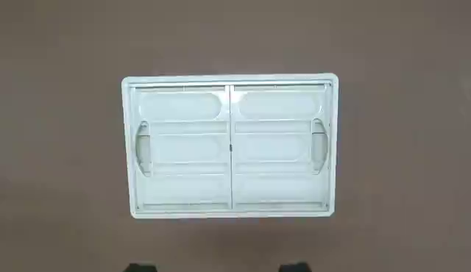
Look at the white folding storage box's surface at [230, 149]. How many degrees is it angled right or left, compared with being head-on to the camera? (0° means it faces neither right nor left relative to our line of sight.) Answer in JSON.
{"direction": "left", "degrees": 2}
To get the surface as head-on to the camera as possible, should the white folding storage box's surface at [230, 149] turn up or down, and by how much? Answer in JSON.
{"turn": "up", "degrees": 3}
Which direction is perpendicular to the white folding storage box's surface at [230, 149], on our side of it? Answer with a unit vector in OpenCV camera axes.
x=-0.02, y=0.00, z=-1.00
